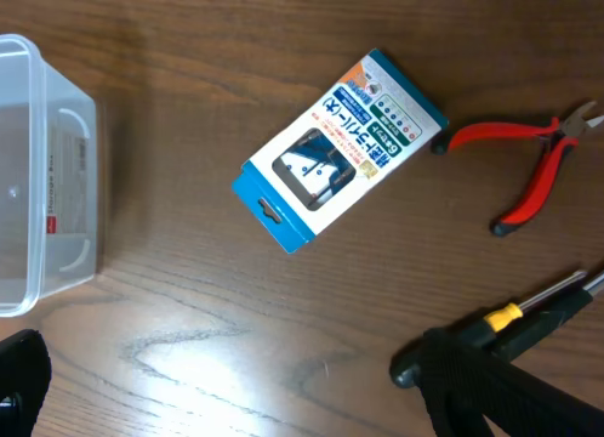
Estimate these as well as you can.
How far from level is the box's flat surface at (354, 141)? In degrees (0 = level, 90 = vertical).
2°
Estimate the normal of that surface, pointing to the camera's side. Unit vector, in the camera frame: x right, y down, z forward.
x=0.01, y=0.00, z=-1.00
